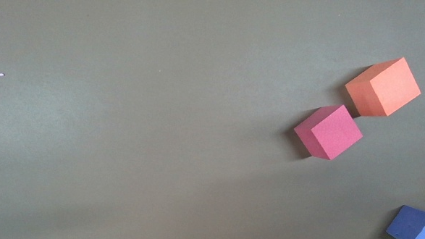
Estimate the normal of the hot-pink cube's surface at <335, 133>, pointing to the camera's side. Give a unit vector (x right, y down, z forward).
[0.14, 0.00, -0.99]
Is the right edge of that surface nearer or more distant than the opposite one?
More distant.
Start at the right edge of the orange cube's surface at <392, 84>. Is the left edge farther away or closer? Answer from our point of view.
Closer.
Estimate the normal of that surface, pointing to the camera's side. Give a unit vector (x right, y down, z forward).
[0.16, -0.01, -0.99]
